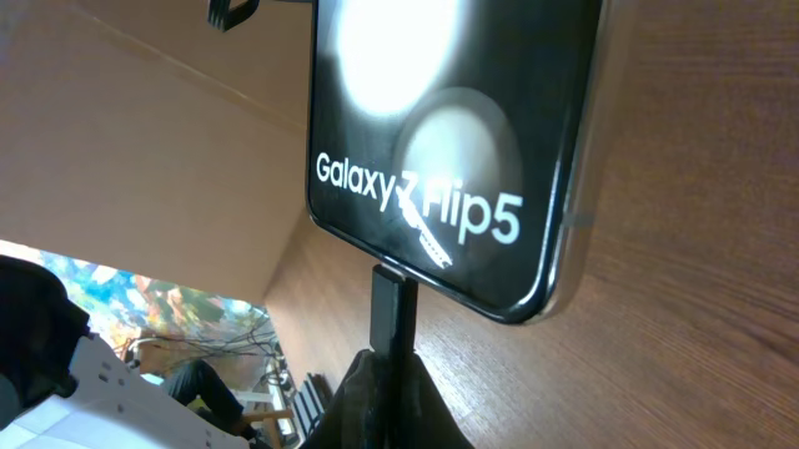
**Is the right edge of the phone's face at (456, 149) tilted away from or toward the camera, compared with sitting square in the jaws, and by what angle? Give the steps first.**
Normal (right, down, forward): [-0.76, 0.04, -0.65]
Line between the fingertips: [1.00, 0.01, 0.00]
Result: 49° toward

